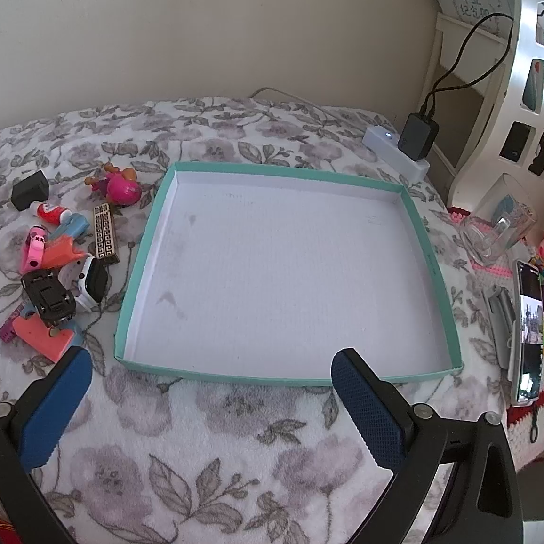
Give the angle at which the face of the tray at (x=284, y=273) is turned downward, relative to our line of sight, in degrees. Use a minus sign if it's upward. -33
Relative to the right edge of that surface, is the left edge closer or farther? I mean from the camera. Closer
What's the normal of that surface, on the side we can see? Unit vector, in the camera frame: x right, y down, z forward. (0.13, -0.54, -0.83)
